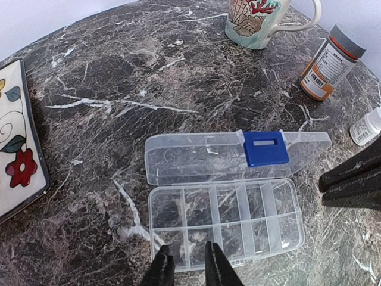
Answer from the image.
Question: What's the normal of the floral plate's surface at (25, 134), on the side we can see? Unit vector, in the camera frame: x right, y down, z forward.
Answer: x=-0.07, y=-0.32, z=-0.94

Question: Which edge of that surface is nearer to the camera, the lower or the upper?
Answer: lower

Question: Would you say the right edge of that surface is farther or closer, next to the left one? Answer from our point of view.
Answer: closer

